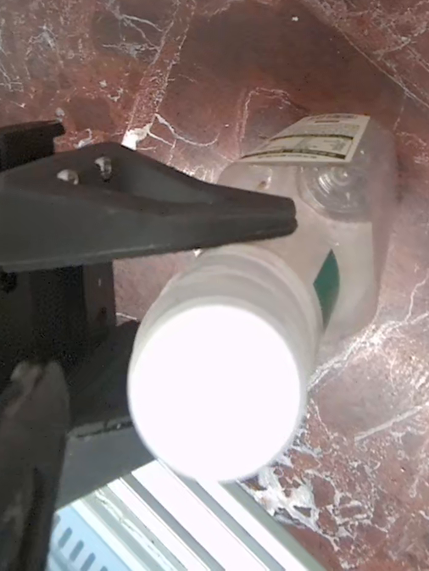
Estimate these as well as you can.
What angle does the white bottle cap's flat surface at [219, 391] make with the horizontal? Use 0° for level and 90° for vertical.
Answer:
7°
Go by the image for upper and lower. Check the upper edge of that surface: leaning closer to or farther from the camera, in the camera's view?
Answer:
Closer to the camera
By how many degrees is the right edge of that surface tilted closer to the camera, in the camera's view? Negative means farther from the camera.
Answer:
17
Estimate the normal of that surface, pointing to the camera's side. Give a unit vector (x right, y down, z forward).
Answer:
[-0.26, 0.40, -0.88]
